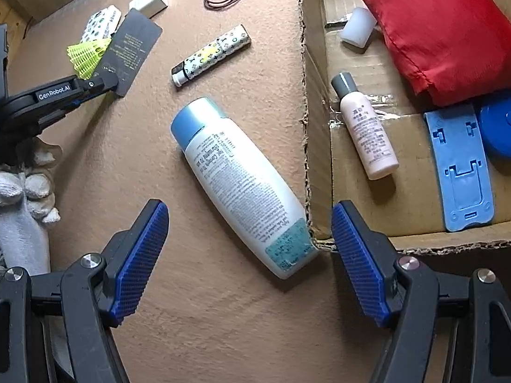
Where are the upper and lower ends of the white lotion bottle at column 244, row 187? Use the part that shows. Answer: column 185, row 105 and column 305, row 266
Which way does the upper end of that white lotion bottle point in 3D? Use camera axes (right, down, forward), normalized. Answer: x=-0.58, y=-0.76, z=0.28
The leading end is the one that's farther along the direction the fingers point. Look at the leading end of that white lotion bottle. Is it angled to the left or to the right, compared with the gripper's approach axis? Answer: left
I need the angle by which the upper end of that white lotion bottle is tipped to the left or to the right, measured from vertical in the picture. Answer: 37° left
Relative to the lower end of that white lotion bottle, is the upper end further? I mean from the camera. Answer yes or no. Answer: yes
